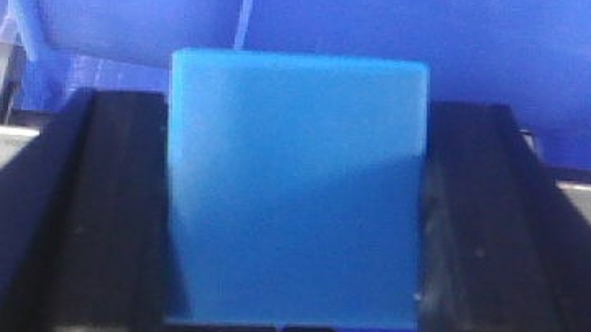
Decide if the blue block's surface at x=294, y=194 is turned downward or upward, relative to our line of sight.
Down
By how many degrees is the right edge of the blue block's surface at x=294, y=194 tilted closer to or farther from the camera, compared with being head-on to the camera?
Farther by 6°
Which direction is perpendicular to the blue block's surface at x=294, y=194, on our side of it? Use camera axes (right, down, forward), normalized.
[0.10, 0.26, -0.96]
